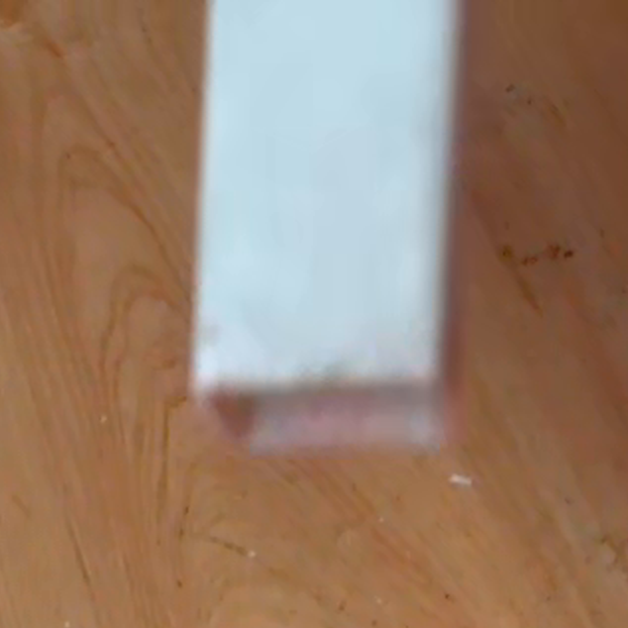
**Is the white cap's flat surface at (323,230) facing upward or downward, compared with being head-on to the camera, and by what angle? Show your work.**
Normal (right, down, forward): (-0.07, -0.39, -0.92)
Result: Up by 25 degrees.

